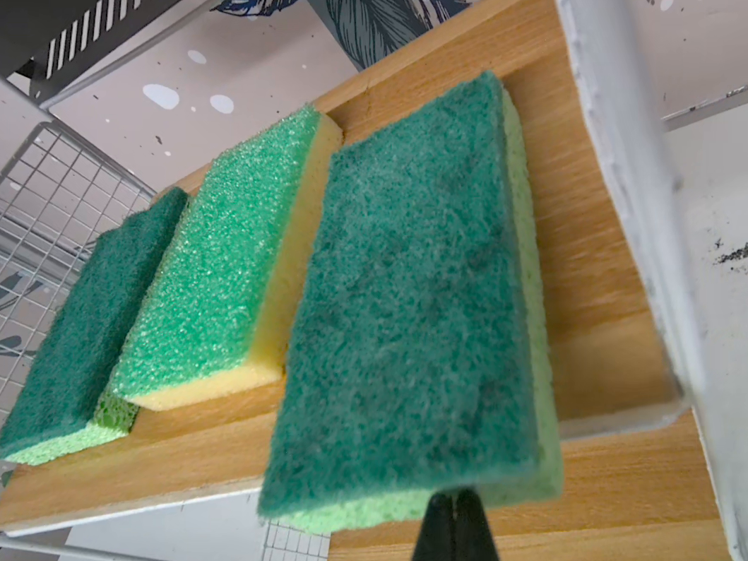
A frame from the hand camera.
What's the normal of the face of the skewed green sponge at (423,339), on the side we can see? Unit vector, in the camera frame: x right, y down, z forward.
[-0.60, -0.46, -0.66]
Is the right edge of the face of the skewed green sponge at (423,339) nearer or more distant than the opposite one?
Nearer
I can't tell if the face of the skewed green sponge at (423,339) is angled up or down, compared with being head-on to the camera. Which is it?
Up
